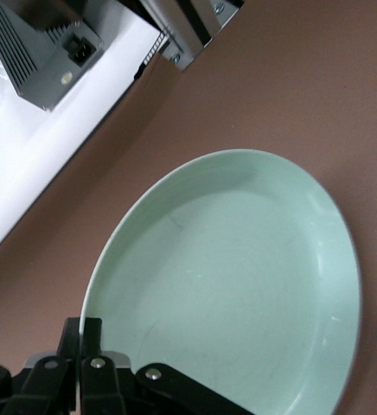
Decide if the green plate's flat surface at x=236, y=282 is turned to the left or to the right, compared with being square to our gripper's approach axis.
Right
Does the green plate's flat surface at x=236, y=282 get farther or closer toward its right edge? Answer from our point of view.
Farther
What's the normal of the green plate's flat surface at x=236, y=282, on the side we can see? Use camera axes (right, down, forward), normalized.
[0.48, 0.03, -0.87]
